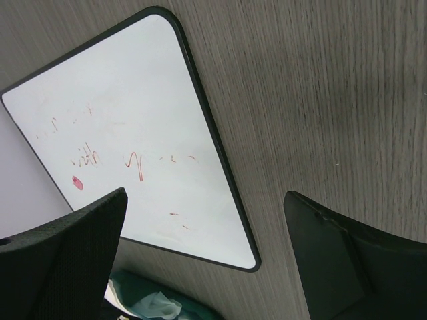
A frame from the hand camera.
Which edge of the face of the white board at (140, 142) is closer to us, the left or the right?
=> The right edge.
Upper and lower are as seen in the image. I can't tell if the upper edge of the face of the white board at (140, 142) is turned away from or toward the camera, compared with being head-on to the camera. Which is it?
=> Toward the camera.
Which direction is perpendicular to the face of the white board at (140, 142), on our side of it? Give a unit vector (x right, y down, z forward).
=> x=-0.51, y=0.50, z=-0.70
